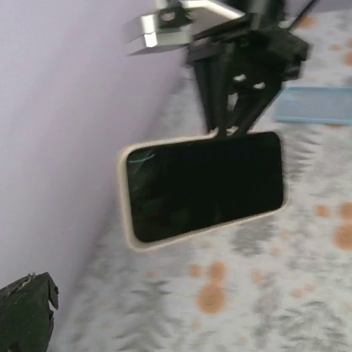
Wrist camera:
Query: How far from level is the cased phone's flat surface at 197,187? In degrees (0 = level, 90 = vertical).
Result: 66 degrees.
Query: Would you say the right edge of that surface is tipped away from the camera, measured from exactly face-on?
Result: Yep.
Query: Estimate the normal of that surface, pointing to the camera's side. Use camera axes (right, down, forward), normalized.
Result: x=0.46, y=0.04, z=-0.88
